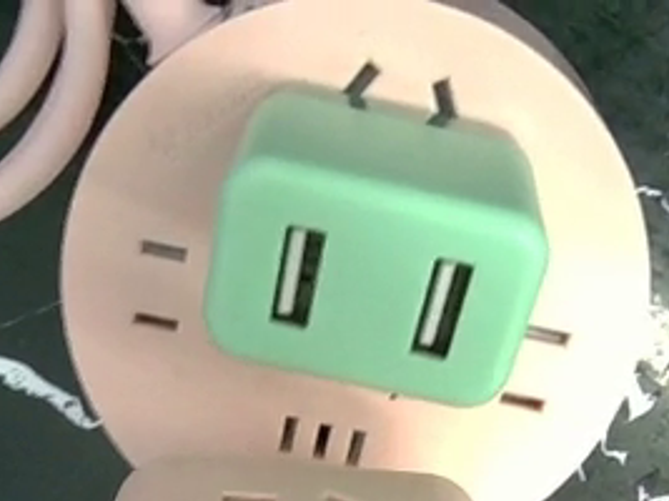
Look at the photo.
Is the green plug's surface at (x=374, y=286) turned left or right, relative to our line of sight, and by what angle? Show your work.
Normal (right, down, forward): (-0.04, 0.28, -0.96)
Result: 0 deg

